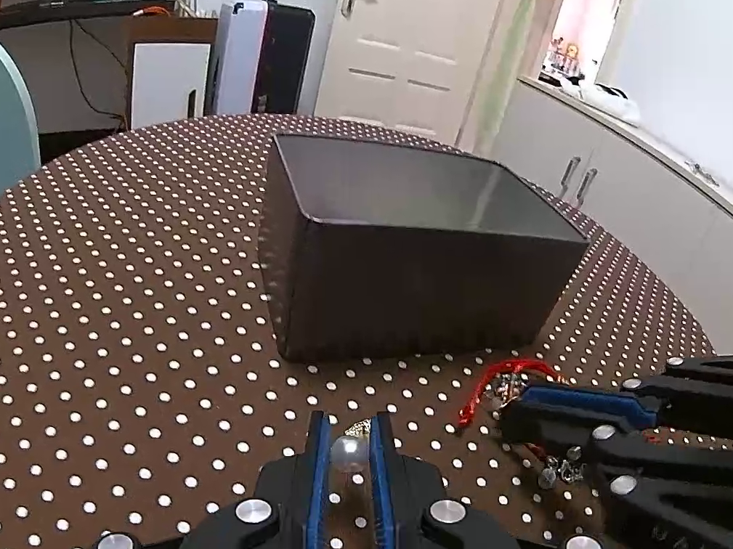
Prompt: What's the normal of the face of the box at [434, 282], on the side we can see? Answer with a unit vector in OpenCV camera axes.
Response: x=0.29, y=0.61, z=-0.74

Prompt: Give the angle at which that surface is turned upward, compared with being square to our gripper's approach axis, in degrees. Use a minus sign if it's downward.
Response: -29

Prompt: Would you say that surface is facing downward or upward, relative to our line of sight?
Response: Down.

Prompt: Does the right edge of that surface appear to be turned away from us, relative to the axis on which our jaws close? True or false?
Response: True.

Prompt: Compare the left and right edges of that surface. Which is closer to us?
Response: Left.

